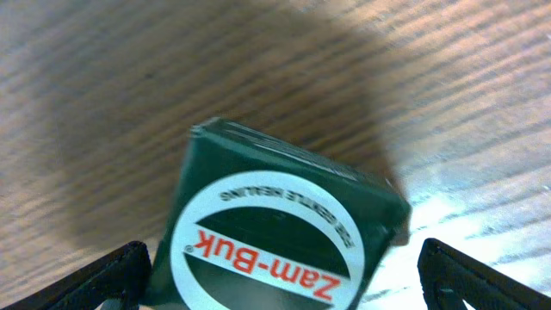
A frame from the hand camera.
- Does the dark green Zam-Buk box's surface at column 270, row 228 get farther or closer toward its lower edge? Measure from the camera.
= farther
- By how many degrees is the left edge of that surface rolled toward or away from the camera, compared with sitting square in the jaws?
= 3 degrees away from the camera
